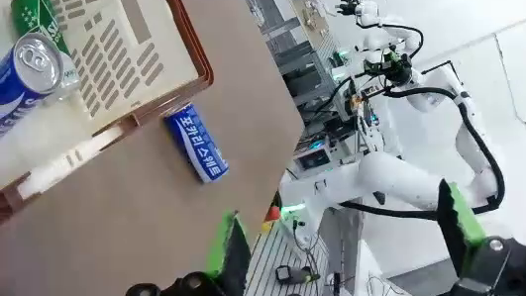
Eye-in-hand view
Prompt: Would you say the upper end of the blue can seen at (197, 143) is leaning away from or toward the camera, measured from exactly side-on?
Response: Toward

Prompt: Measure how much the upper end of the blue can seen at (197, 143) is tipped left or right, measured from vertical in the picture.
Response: Left by 32°

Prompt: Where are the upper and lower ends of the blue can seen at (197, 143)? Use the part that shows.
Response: (176, 109) and (219, 177)

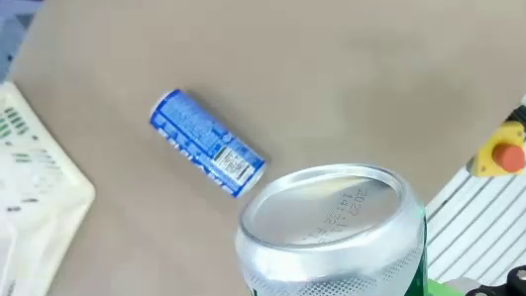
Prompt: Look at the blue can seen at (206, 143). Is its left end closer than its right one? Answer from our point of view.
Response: No

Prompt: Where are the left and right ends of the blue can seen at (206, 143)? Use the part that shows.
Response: (159, 101) and (254, 184)

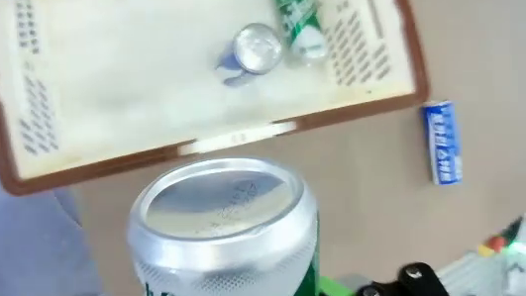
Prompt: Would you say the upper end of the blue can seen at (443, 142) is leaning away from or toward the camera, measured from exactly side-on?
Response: Toward

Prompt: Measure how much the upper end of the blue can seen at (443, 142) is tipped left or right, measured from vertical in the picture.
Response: Left by 8°

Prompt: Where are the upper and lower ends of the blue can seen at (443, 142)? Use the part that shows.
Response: (436, 100) and (448, 184)

